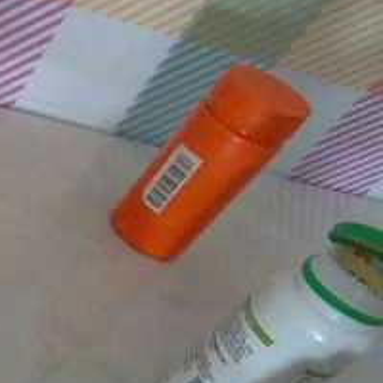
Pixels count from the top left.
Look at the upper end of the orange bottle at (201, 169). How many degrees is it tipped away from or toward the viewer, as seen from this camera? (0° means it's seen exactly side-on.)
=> toward by 20°
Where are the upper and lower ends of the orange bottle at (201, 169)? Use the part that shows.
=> (280, 79) and (132, 248)
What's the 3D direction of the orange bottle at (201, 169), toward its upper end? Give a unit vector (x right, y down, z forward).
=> x=0.58, y=-0.74, z=-0.36
